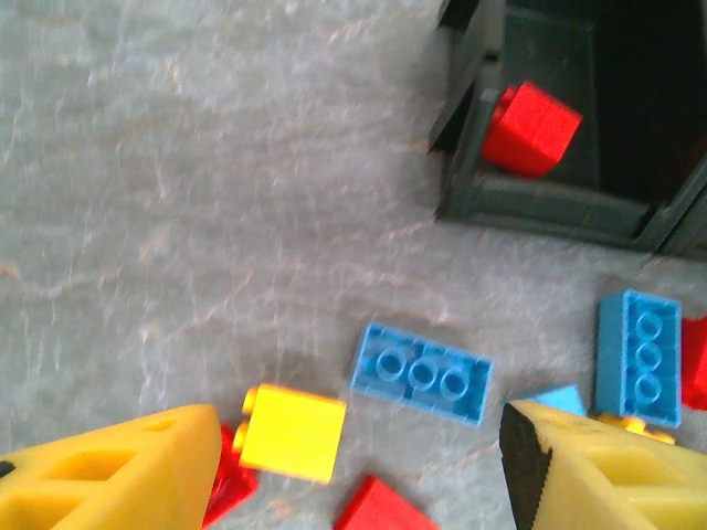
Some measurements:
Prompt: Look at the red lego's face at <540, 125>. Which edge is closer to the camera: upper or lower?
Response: Lower.

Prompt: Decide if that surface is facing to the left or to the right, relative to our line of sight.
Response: Right.

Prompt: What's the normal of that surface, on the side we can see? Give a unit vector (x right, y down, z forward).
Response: x=0.13, y=-0.21, z=-0.97

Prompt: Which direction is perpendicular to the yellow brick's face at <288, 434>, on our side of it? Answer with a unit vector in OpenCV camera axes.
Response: x=0.12, y=-0.24, z=-0.96

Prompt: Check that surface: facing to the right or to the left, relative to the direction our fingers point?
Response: Right.

